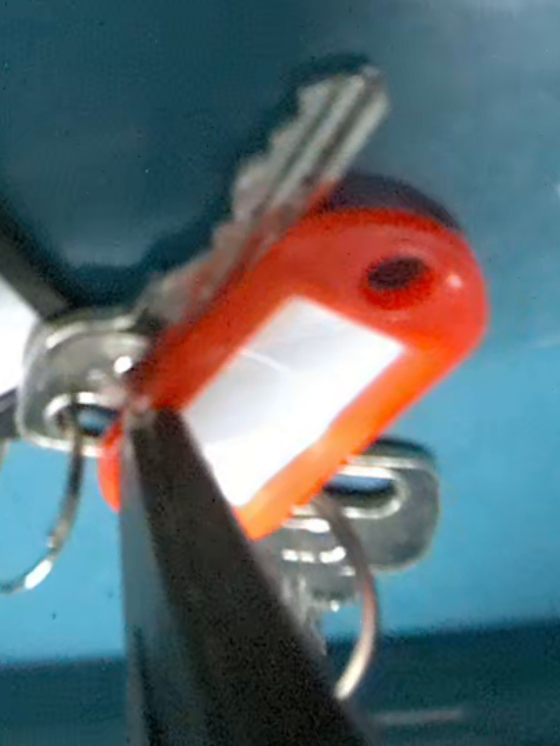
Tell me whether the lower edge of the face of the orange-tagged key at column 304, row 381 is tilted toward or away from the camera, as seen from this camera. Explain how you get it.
Normal (right, down, forward): [0.07, 0.75, -0.66]
Result: away

